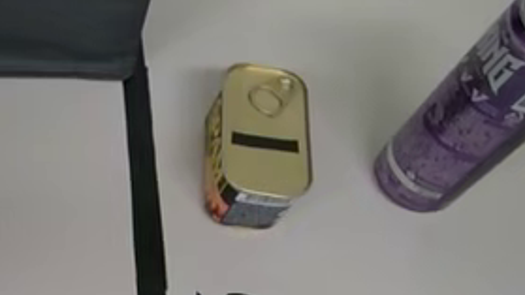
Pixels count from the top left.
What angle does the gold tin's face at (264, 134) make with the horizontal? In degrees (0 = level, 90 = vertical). 2 degrees
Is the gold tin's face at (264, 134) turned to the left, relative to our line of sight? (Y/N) N
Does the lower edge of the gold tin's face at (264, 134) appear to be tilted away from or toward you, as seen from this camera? Toward me
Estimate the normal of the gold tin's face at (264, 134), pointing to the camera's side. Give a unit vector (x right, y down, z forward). (0.28, -0.54, -0.79)
